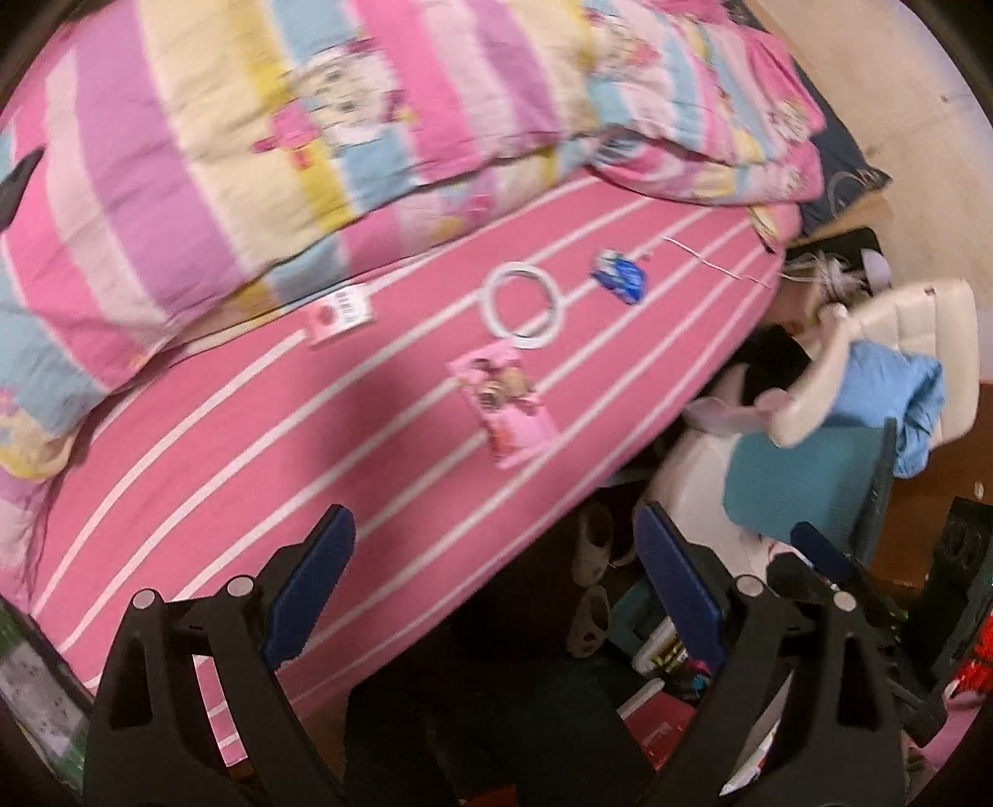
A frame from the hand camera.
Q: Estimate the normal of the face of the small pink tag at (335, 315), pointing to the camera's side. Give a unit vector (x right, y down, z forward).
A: x=0.46, y=0.03, z=-0.89
